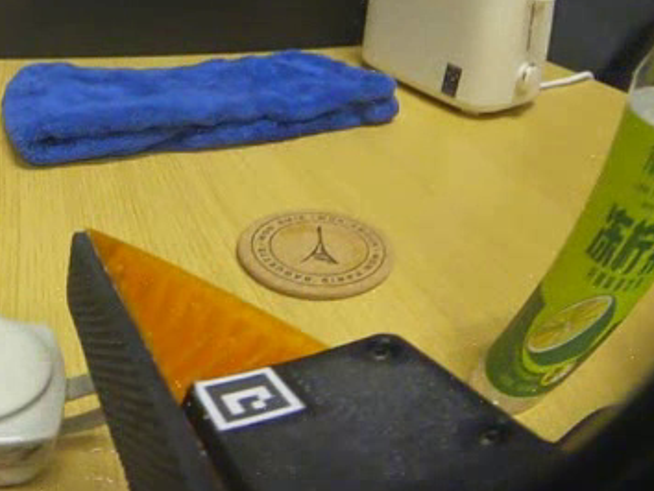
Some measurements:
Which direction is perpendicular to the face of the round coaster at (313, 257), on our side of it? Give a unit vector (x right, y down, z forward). (0.20, -0.80, -0.56)
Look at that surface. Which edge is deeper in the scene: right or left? right
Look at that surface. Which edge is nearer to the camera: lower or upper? lower
